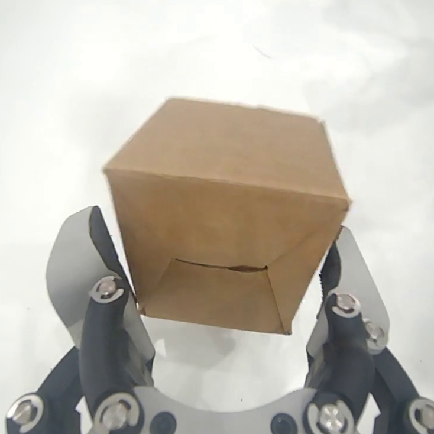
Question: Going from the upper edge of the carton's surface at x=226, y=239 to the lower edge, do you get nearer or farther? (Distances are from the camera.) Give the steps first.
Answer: Normal (right, down, forward): [-0.10, 0.62, -0.78]
Result: Farther.

